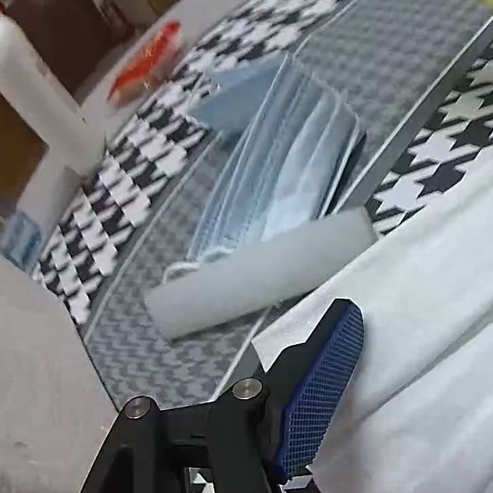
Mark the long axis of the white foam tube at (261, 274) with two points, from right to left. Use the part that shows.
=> (372, 225) and (152, 322)
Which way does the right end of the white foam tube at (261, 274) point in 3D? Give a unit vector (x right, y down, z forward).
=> [0.80, -0.36, -0.48]
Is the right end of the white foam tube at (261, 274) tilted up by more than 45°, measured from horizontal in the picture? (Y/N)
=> N
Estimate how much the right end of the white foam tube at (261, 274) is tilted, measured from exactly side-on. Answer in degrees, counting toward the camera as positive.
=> 31
